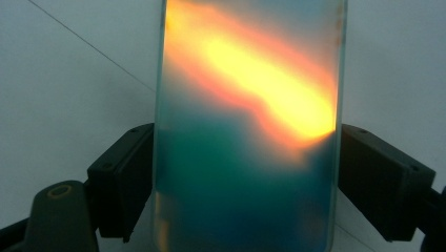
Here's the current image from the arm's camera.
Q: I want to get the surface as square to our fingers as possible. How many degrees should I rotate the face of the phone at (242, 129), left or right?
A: turn it 3 deg right
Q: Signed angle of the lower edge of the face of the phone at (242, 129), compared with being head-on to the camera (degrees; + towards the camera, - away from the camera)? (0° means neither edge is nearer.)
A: 0
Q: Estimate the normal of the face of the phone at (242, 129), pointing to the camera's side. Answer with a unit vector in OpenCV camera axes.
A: (-0.04, -0.02, -1.00)
